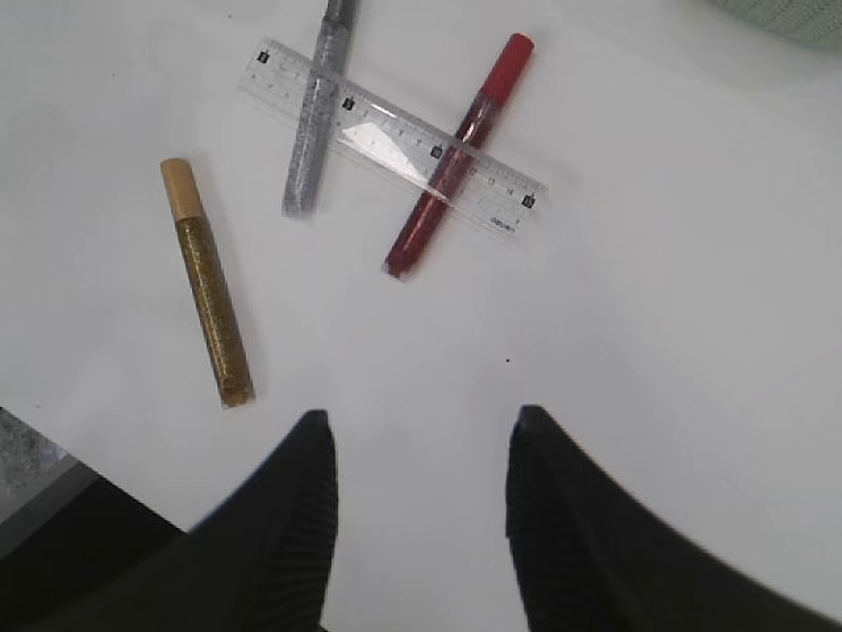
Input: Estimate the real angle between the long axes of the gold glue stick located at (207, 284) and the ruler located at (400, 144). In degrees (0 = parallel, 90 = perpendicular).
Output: 42 degrees
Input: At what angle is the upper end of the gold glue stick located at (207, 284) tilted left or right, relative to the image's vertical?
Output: left by 15 degrees
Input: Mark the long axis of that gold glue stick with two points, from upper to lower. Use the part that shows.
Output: (172, 159) and (240, 404)
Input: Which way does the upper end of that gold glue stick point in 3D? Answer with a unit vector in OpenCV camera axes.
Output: (-0.28, -0.96, 0.04)
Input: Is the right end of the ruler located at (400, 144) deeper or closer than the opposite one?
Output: closer
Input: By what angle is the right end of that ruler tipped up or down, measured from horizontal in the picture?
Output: down by 30 degrees
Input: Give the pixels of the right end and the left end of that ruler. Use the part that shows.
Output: (538, 224) and (250, 56)
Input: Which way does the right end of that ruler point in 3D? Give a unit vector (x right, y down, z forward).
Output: (0.84, 0.53, -0.12)
